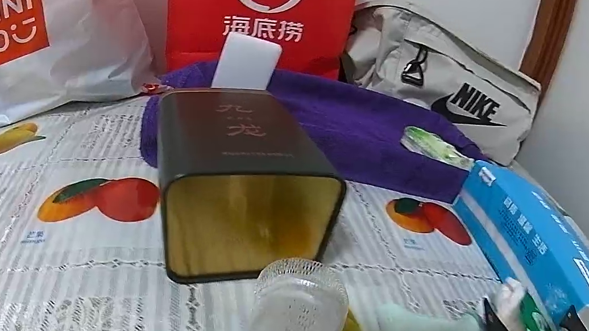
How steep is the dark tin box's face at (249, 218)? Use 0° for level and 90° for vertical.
89°
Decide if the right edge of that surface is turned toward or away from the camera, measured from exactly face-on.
away from the camera
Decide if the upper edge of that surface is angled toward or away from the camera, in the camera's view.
toward the camera
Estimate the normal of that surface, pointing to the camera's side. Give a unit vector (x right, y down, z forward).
x=0.31, y=0.50, z=-0.81
